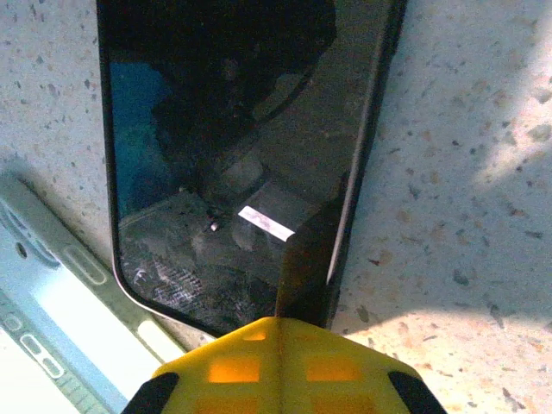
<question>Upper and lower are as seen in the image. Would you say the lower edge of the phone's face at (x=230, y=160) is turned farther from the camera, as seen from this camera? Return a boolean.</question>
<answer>True</answer>
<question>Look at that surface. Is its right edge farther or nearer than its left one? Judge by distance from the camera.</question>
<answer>Nearer</answer>
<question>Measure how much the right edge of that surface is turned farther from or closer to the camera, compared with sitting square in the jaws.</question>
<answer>20° closer</answer>
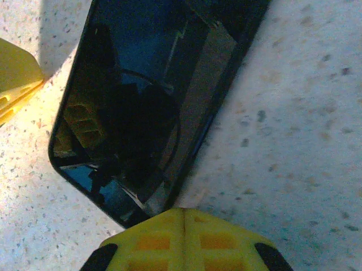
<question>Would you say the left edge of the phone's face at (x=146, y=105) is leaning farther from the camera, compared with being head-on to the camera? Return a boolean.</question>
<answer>True</answer>
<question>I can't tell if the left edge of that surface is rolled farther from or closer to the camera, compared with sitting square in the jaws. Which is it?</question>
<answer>Farther</answer>
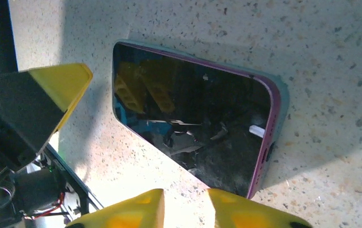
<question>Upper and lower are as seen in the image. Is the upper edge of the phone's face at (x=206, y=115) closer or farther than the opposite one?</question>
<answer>Closer</answer>
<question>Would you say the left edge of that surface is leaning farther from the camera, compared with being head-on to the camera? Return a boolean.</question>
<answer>True</answer>
